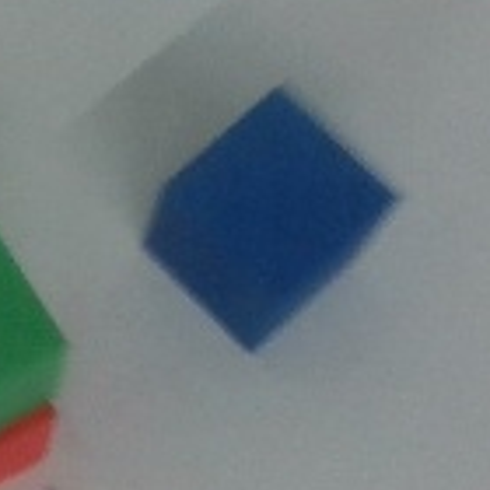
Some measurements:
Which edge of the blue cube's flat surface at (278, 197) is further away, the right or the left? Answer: Right
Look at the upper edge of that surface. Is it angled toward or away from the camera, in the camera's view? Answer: Away
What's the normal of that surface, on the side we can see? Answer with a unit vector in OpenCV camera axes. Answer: (0.13, -0.33, -0.93)
